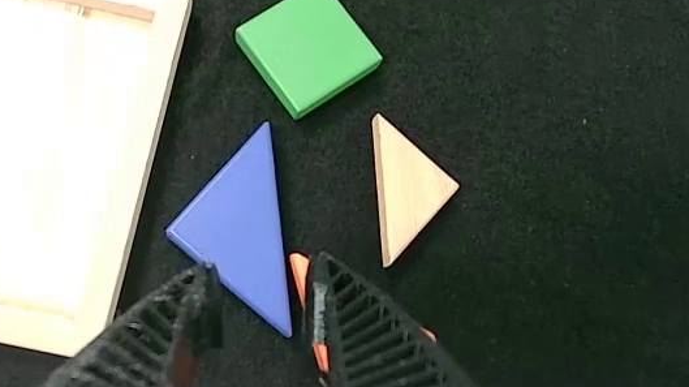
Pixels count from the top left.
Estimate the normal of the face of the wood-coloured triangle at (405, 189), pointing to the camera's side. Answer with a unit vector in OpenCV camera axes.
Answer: [0.20, -0.22, -0.95]
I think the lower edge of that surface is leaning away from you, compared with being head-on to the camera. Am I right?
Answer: No
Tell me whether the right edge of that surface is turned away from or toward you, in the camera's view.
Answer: Away
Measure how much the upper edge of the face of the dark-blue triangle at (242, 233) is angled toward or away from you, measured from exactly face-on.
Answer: Away by 12 degrees
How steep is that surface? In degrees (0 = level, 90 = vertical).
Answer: 1 degree
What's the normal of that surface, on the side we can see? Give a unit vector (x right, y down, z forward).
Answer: [0.21, -0.27, -0.94]
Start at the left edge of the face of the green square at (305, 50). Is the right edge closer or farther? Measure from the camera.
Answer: Farther
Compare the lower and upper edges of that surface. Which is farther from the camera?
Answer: Upper
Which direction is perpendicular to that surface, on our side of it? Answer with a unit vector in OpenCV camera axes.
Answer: [0.19, -0.25, -0.95]
